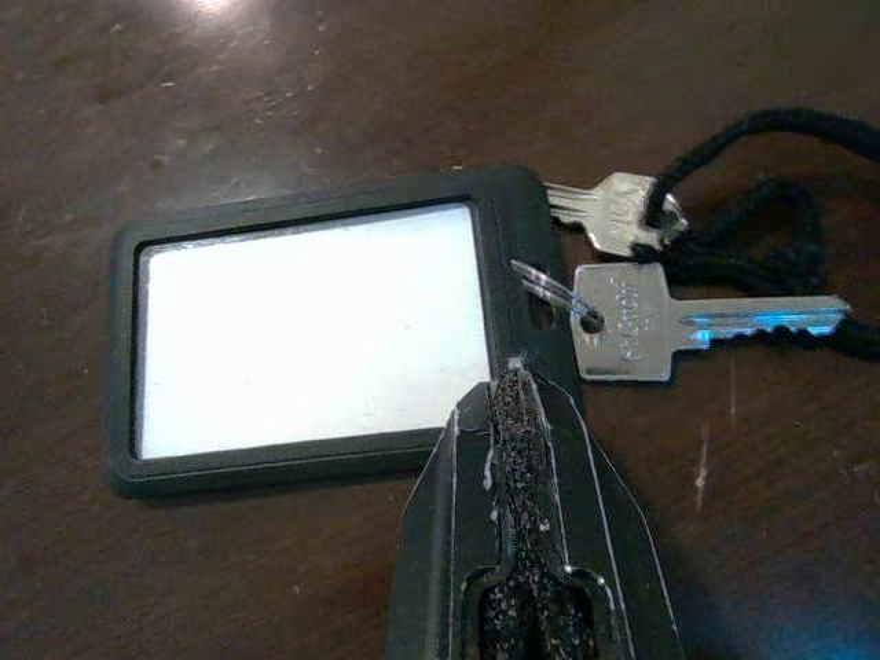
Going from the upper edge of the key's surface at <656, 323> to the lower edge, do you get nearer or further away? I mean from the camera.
Nearer.
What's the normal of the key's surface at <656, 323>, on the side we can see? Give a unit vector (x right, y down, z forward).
(-0.20, -0.22, -0.95)
